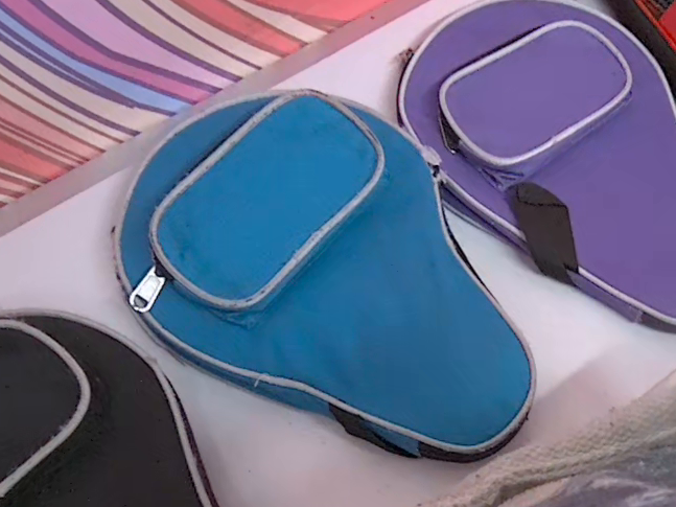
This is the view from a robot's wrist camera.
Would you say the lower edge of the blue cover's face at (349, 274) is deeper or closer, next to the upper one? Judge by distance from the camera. Closer.
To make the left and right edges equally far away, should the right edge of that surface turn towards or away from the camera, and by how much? Turn it away from the camera by 5 deg.
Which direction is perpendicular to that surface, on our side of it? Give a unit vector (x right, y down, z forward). x=-0.09, y=-0.50, z=-0.86
